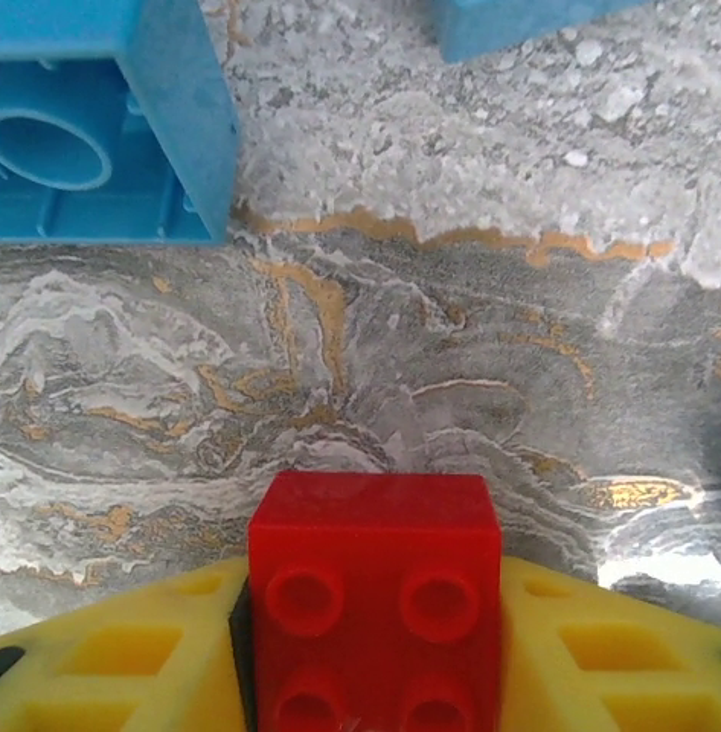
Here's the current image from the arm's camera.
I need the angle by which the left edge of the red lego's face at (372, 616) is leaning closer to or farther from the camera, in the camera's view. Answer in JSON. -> {"direction": "farther", "degrees": 4}
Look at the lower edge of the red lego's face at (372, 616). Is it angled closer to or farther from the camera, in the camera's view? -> Farther.
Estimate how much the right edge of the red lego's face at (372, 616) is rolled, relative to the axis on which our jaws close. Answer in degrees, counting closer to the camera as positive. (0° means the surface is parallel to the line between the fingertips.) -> 4
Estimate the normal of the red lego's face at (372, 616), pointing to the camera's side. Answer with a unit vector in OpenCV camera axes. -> x=-0.08, y=0.14, z=-0.99
